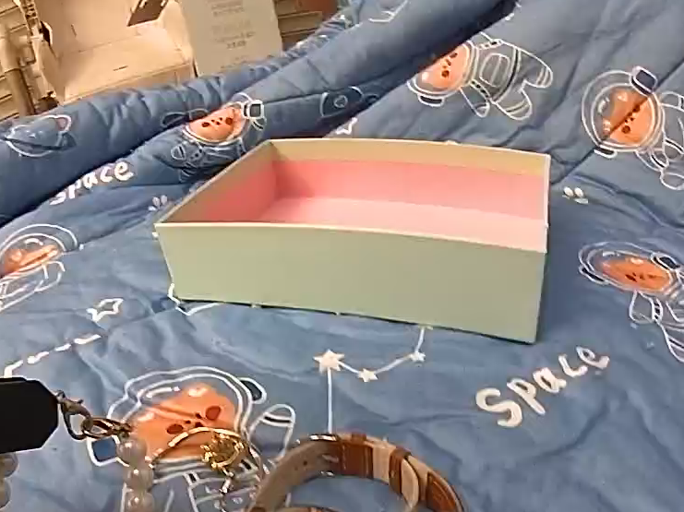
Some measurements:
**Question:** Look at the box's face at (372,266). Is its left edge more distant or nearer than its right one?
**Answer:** more distant

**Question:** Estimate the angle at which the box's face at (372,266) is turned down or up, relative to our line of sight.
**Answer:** down by 29°

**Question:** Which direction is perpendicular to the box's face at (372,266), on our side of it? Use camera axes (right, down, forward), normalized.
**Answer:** [-0.32, 0.46, -0.83]

